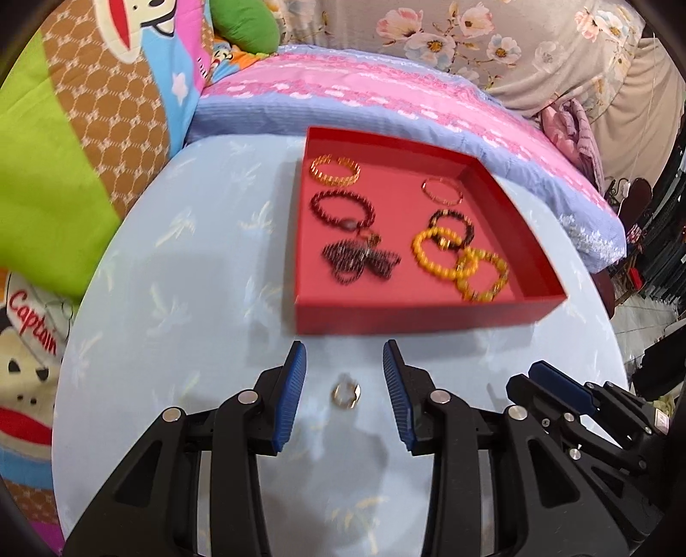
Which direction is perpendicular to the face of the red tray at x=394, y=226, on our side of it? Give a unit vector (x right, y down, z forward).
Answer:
(0.15, -0.57, -0.81)
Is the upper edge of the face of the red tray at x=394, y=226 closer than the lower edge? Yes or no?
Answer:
no
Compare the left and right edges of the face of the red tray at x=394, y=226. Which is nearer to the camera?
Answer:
left
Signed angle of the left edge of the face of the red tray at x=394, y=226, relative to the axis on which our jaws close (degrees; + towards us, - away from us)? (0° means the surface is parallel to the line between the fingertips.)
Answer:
8
